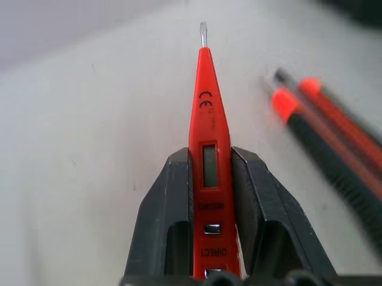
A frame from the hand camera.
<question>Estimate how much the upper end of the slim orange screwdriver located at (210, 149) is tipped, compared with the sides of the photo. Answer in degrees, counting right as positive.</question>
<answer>-3</answer>
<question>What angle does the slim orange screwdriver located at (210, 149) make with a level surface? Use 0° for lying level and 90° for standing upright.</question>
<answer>10°.</answer>
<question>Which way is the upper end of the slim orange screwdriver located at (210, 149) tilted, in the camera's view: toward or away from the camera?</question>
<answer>Away.</answer>
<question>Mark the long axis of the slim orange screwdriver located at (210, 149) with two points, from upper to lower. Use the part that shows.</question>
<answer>(203, 23) and (216, 277)</answer>
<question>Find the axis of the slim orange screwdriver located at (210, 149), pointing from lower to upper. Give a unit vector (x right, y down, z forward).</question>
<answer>x=-0.02, y=-0.94, z=0.35</answer>
